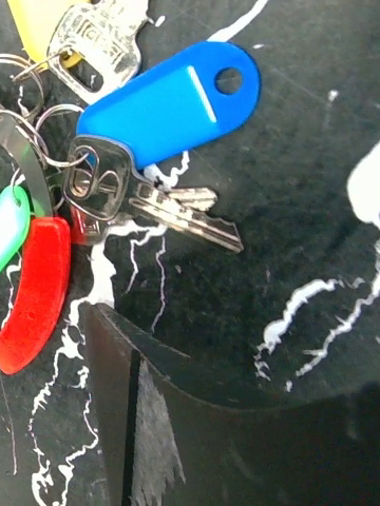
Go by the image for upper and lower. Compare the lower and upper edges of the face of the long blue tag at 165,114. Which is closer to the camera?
Upper.
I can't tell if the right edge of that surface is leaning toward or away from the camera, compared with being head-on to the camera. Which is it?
Toward.
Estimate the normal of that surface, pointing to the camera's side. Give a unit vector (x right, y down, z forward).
(-0.29, 0.40, -0.87)
